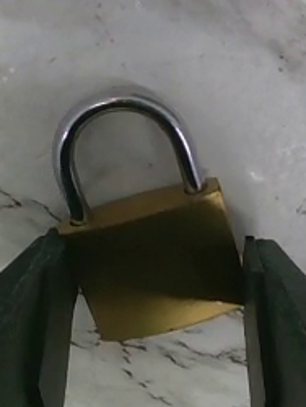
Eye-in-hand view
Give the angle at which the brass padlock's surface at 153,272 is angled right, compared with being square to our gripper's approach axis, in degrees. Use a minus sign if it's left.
1

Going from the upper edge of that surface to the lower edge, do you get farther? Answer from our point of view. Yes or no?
Yes

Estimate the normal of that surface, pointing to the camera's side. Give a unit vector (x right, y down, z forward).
(-0.03, 0.41, -0.91)

